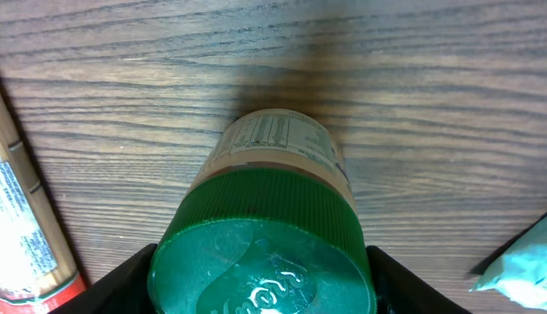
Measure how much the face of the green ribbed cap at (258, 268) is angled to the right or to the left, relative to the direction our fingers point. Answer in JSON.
{"direction": "left", "degrees": 4}
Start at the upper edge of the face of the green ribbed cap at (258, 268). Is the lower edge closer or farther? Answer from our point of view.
farther
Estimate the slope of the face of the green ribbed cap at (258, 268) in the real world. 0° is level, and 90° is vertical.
5°
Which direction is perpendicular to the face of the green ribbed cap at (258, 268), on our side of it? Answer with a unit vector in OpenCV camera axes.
x=-0.05, y=0.38, z=-0.92
